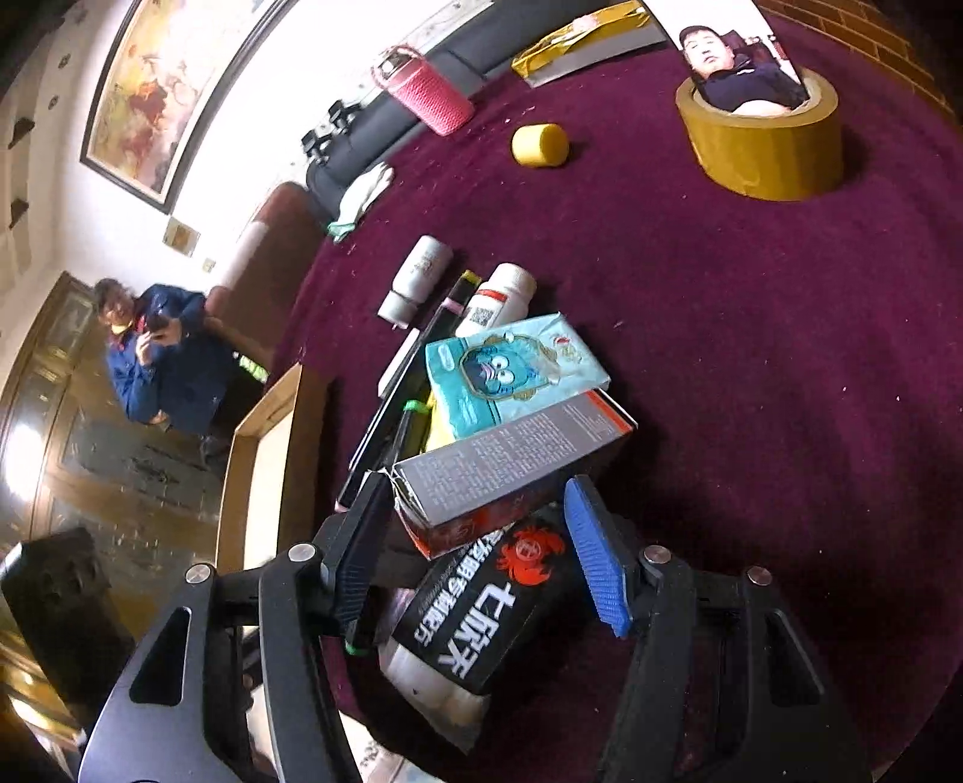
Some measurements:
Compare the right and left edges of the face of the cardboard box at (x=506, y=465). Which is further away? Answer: Right
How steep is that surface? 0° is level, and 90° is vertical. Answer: 47 degrees
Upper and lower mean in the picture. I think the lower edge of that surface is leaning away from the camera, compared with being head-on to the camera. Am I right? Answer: No
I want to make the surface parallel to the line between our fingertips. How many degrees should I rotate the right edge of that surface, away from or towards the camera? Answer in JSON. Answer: {"turn": "towards", "degrees": 5}
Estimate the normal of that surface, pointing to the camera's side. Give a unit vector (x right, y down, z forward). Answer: [0.10, -0.72, -0.69]
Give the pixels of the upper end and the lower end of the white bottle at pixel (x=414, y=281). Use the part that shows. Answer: (x=439, y=241) and (x=390, y=323)
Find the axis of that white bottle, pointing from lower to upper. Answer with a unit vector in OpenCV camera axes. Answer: [0.52, -0.85, -0.12]
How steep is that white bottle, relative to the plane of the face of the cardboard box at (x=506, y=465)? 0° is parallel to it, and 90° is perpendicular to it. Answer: 48 degrees
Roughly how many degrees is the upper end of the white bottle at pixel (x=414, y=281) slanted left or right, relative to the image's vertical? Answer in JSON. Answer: {"direction": "right", "degrees": 31}
